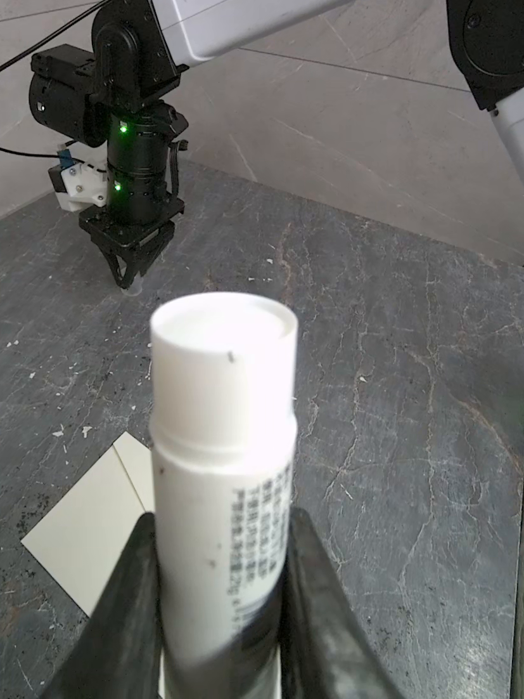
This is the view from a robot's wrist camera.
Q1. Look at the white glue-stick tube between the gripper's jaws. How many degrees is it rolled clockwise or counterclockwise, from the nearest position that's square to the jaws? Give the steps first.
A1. Ends: upper x=219, y=292; lower x=220, y=698
Axis, lower to upper (right, down, forward): [0.03, -0.91, -0.40]
Fingers: [-0.09, -0.54, 0.83]
Result: 0 degrees

